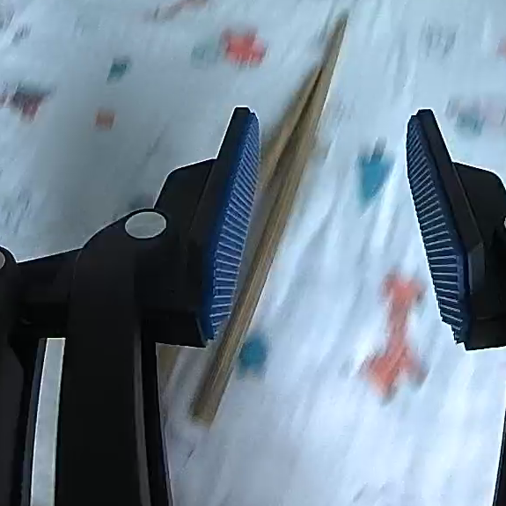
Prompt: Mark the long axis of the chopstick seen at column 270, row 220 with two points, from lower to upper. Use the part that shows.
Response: column 201, row 422 and column 338, row 13

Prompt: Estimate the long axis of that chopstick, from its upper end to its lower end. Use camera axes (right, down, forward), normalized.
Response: x=-0.30, y=0.87, z=-0.39

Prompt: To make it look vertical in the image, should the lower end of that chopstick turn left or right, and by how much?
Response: Turn it 18° right

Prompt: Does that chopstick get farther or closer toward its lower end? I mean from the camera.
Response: Closer

